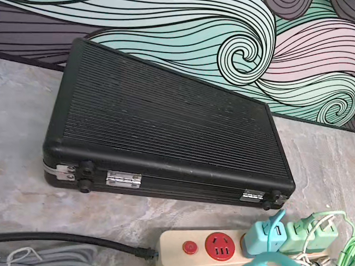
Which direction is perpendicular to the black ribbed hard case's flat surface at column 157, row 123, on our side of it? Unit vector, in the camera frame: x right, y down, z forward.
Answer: x=0.24, y=-0.73, z=-0.64
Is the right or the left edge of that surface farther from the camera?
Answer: right
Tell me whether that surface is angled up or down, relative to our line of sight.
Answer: up
